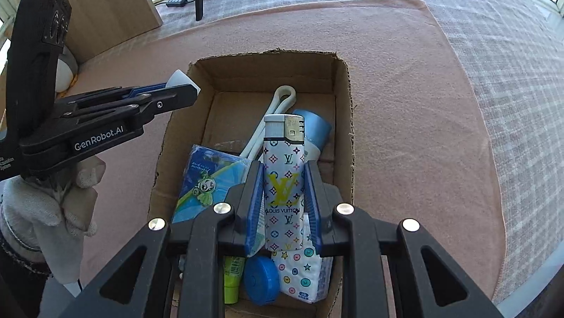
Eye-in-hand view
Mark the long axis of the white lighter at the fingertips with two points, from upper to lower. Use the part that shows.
x=284, y=113 and x=284, y=251

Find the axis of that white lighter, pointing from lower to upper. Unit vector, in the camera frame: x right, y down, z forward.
(0.00, -1.00, -0.09)

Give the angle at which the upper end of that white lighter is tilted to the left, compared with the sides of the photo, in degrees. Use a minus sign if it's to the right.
0

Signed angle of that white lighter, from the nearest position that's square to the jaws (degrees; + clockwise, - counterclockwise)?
0

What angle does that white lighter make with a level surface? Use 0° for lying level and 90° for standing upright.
19°.

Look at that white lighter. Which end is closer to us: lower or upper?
Upper.

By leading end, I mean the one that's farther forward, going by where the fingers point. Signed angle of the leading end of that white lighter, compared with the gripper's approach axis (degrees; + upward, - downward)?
68

